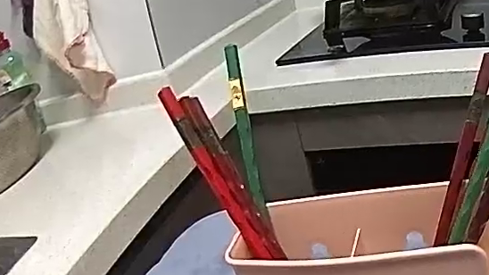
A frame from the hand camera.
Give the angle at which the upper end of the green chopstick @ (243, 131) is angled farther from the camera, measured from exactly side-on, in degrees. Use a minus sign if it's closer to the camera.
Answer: 1
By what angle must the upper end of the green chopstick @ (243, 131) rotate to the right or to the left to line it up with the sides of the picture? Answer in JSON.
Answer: {"turn": "right", "degrees": 10}
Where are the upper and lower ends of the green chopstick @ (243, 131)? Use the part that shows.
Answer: (229, 44) and (261, 219)
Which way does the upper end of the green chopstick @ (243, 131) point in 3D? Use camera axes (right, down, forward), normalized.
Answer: x=-0.21, y=-0.98, z=0.01
